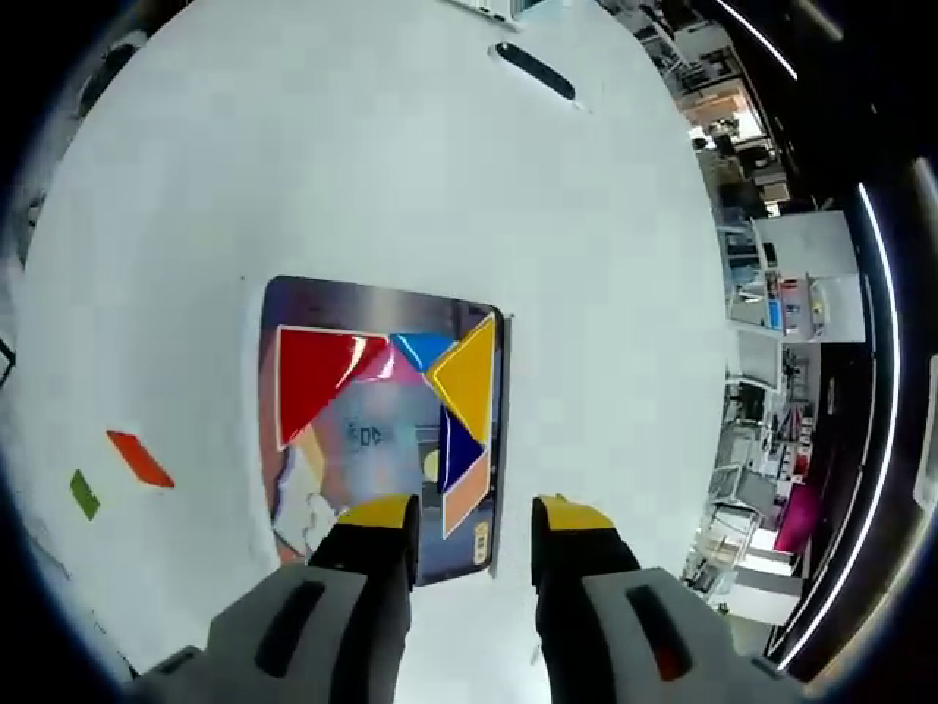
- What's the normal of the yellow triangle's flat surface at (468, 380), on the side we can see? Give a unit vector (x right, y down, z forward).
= x=0.49, y=-0.03, z=-0.87
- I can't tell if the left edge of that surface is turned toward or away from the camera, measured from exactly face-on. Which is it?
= Toward the camera
